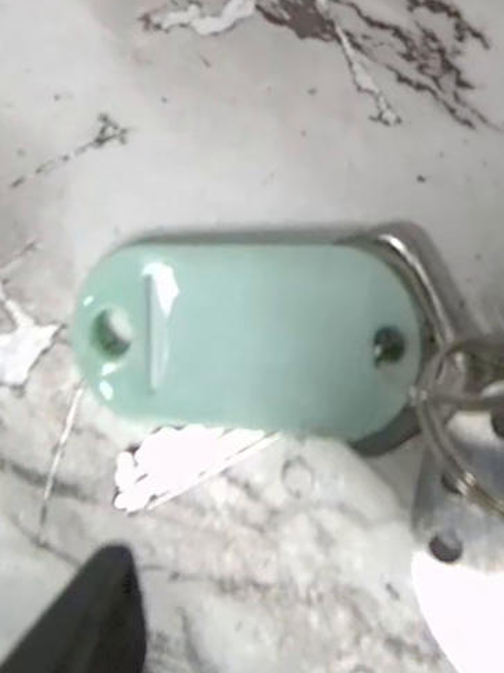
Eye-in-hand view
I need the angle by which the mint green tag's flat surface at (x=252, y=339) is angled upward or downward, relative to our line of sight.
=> down by 17 degrees
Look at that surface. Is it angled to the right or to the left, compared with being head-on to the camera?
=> left
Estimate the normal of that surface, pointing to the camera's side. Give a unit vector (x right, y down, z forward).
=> x=-0.38, y=0.26, z=-0.89
